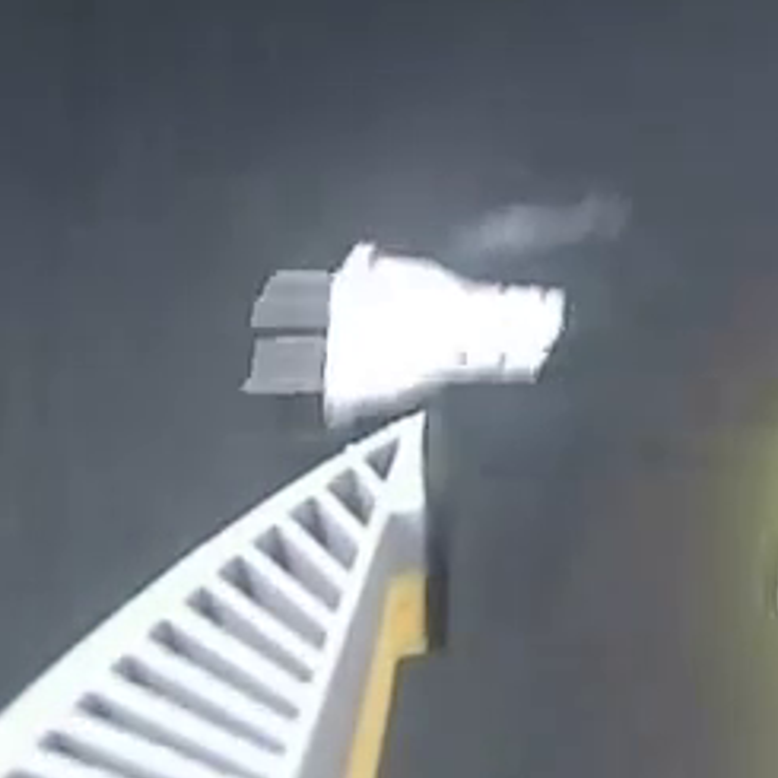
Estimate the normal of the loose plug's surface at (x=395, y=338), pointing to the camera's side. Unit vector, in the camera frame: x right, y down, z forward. (-0.19, -0.47, -0.86)
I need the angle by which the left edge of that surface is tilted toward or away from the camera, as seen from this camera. away from the camera by 12 degrees
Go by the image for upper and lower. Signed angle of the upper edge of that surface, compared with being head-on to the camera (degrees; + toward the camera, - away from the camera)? -31
